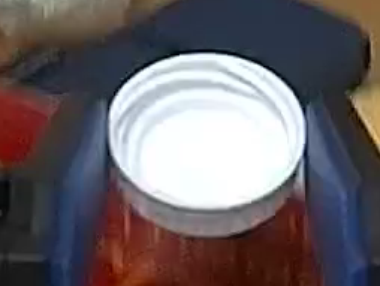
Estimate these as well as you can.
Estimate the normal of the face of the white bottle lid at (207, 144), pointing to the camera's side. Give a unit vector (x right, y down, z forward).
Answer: (-0.02, -0.55, -0.83)
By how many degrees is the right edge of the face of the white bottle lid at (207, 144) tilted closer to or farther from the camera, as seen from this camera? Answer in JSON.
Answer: {"direction": "none", "degrees": 0}
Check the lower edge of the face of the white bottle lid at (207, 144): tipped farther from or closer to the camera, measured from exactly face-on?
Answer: closer
